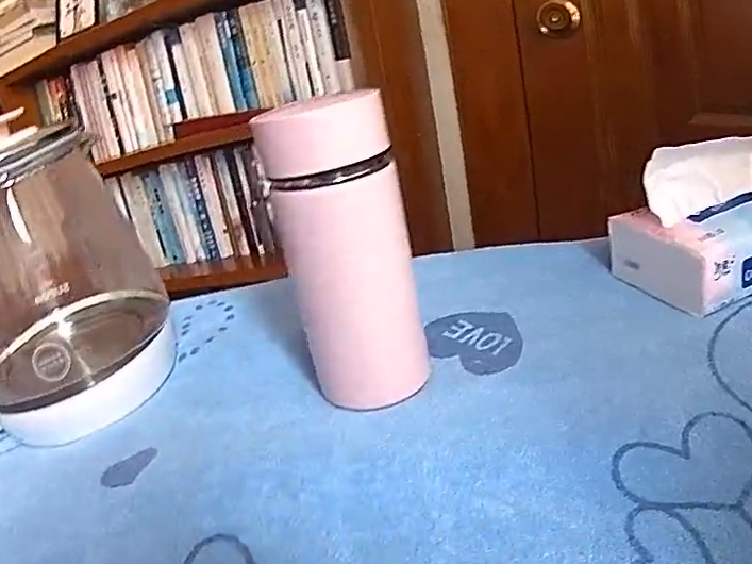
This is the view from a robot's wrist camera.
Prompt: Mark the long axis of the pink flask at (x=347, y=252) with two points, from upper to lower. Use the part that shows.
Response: (x=316, y=98) and (x=380, y=407)

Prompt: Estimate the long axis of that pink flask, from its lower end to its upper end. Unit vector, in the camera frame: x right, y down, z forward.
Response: x=-0.18, y=-0.91, z=-0.39

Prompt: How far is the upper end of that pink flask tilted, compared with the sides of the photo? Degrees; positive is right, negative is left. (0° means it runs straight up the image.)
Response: -12

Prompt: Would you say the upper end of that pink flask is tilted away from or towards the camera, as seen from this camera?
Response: towards

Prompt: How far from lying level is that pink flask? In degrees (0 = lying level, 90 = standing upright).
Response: 90°

